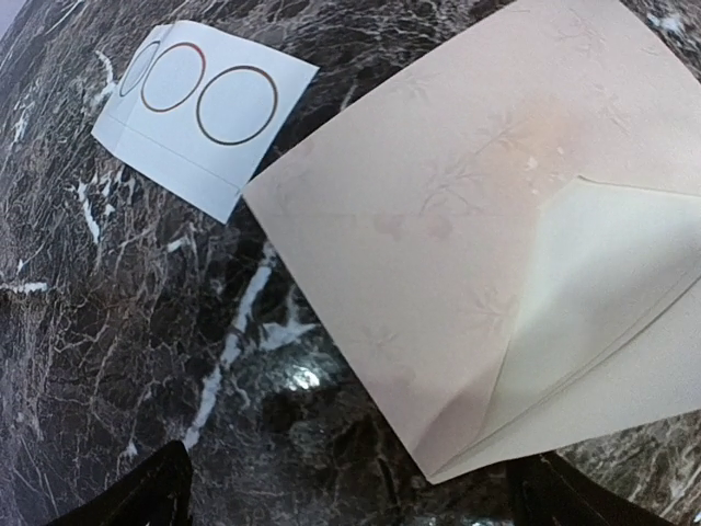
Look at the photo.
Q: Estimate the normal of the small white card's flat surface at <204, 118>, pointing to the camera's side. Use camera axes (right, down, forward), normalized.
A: (-0.09, 0.02, -1.00)
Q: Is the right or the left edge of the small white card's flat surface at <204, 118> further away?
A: The left edge
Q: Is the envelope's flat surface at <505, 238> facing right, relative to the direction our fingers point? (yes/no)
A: No
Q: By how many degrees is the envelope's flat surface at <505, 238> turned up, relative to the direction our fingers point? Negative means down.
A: 30
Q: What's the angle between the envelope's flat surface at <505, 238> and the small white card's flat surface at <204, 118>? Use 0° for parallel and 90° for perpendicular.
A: 13°
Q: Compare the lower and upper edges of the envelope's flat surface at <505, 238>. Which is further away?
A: The upper edge
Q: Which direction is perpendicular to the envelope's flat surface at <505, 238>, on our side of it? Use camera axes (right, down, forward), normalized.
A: (-0.28, -0.10, -0.95)
